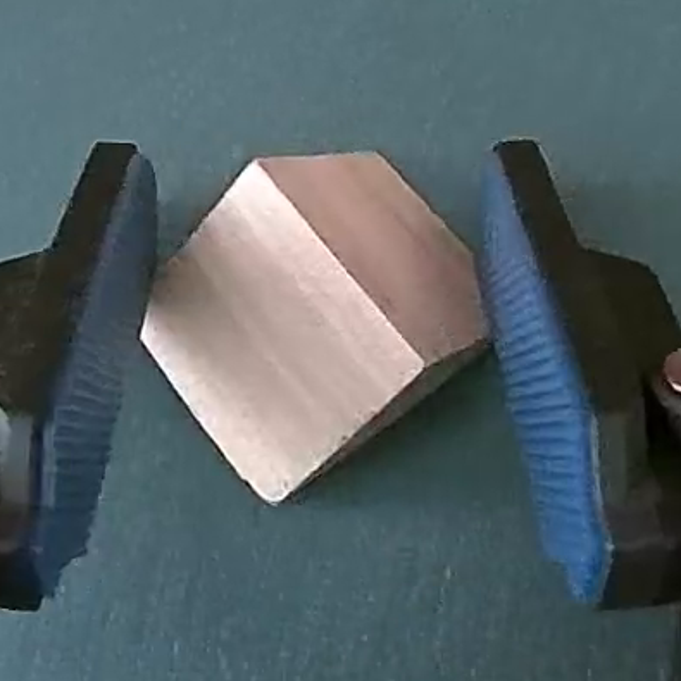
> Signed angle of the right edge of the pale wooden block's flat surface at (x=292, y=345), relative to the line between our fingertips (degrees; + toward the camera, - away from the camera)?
29
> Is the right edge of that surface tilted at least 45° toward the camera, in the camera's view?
Nope.
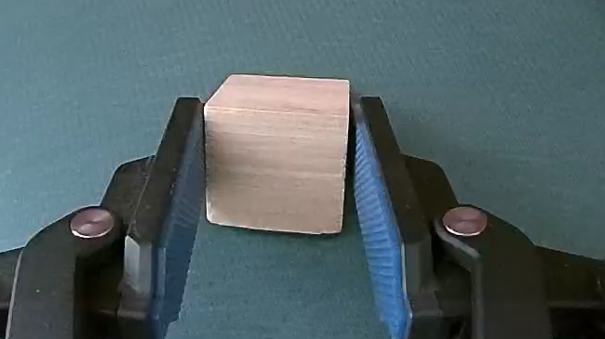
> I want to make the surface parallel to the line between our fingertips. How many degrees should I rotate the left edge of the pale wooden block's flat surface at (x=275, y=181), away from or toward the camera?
Turn it toward the camera by 8°.
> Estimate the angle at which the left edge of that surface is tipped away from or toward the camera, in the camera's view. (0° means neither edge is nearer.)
Away by 10°.
